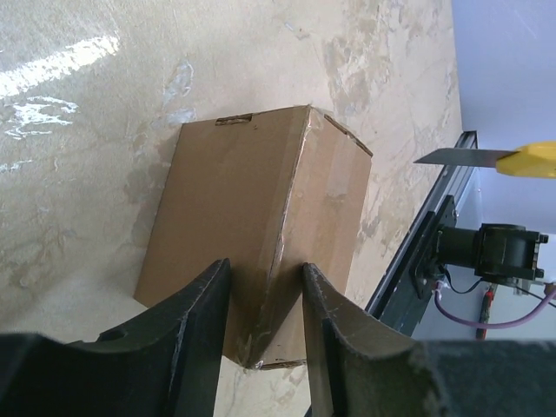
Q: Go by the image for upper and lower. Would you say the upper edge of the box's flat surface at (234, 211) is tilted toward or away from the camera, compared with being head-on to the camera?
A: away
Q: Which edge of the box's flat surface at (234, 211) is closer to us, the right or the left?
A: right
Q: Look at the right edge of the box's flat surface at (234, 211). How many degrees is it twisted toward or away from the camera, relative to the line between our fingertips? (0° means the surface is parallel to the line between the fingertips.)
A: 41° toward
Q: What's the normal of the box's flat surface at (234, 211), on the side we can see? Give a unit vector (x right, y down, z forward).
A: (-0.66, -0.24, -0.72)
